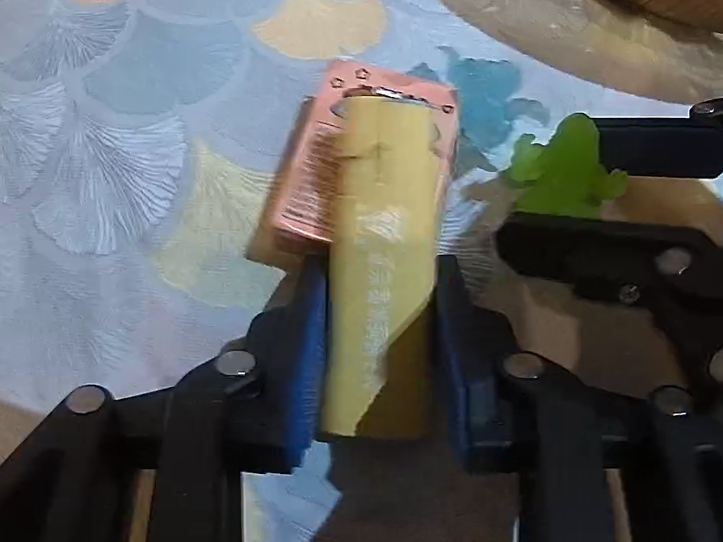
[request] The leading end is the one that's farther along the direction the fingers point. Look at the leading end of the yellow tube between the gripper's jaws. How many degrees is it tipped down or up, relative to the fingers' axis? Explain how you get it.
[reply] Ends: upper (x=387, y=95); lower (x=377, y=438)
Axis, lower to upper (right, down, forward): x=0.03, y=-1.00, z=0.07
Fingers: x=0.02, y=-0.50, z=0.87
Result: Up by 56 degrees
